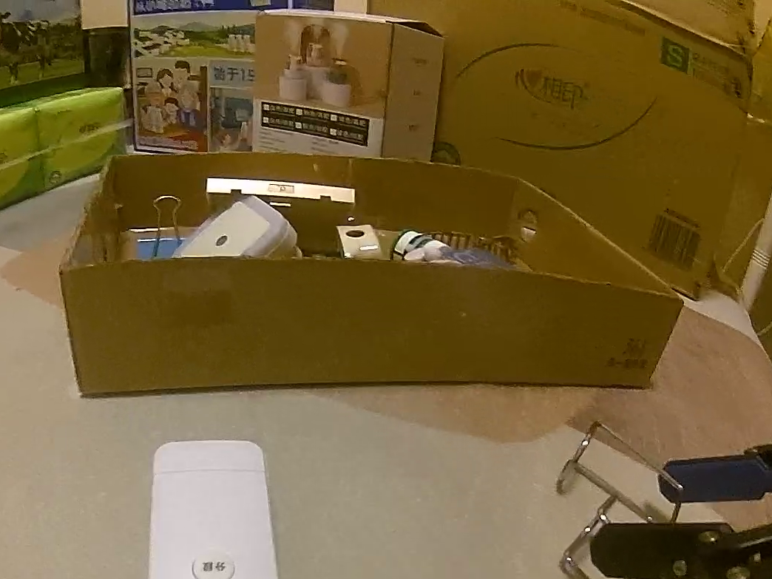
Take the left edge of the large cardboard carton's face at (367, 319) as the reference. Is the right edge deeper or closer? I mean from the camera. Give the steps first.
Normal (right, down, forward): x=0.31, y=0.47, z=-0.82
Result: deeper
